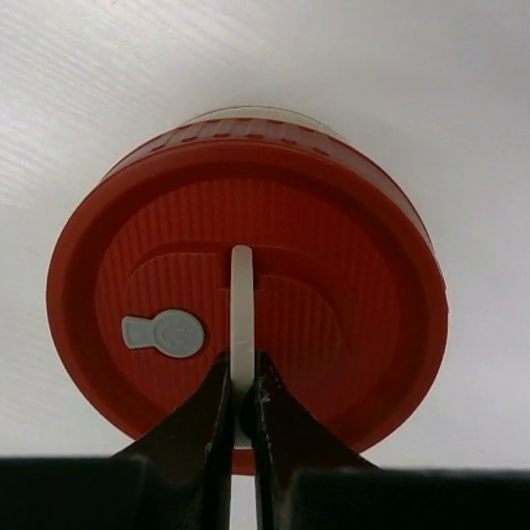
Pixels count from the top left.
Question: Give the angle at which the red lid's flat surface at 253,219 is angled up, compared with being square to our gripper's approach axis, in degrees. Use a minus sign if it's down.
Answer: 21

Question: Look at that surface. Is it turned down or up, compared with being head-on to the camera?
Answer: Down

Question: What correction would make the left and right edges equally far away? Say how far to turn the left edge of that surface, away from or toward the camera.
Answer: Turn it 1 degree toward the camera

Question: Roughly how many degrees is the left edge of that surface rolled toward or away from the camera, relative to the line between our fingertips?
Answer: 2 degrees away

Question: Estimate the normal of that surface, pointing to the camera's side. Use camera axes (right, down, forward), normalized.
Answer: x=0.00, y=0.43, z=-0.91

